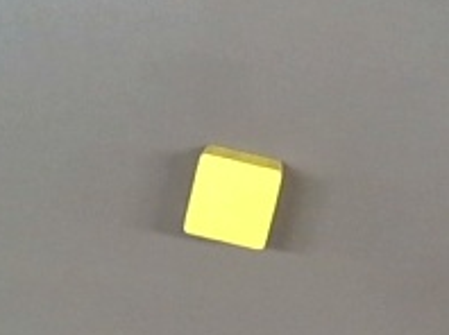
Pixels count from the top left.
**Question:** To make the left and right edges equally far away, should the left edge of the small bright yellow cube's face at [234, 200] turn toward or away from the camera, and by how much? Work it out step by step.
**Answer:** Normal (right, down, forward): [0.00, 0.09, -1.00]
Result: 0°

